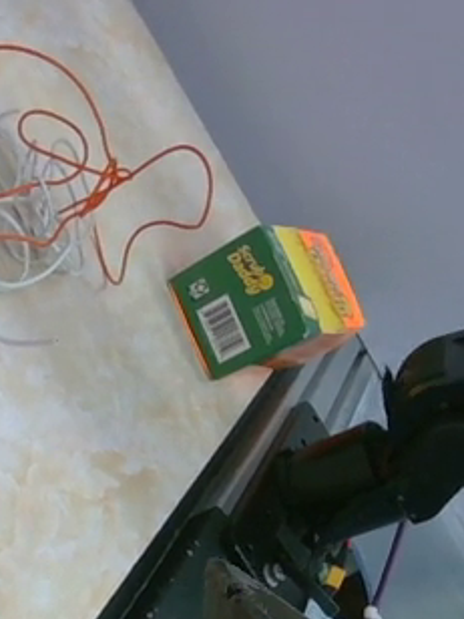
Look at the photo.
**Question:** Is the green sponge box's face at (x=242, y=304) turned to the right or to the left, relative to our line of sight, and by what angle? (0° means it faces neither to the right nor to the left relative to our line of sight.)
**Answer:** Left by 23 degrees

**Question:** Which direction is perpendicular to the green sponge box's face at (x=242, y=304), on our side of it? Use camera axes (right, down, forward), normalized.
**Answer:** [-0.41, -0.01, -0.91]

